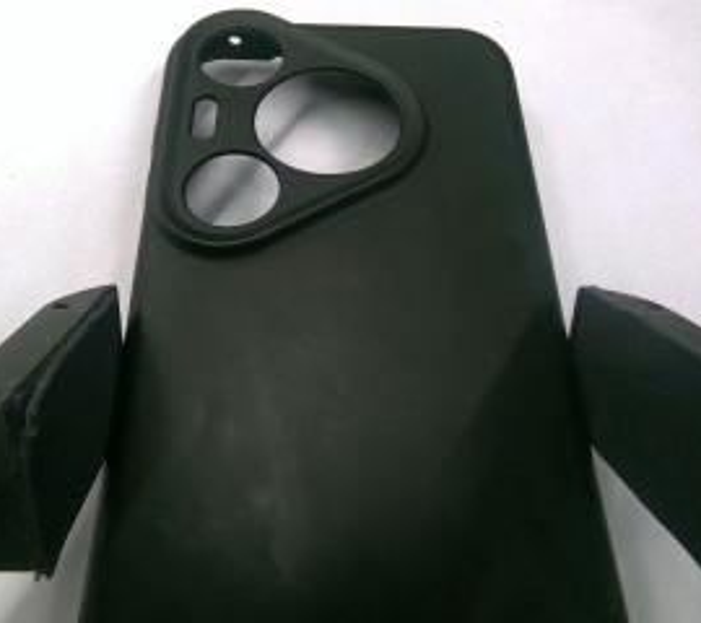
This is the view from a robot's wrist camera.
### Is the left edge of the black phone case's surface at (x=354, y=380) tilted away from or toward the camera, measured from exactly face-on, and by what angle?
6 degrees toward.

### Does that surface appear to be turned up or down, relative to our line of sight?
Up.

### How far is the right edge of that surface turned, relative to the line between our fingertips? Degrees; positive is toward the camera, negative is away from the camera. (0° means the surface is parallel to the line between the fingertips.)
0

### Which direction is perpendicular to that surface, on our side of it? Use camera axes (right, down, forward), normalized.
[0.10, -0.39, -0.91]

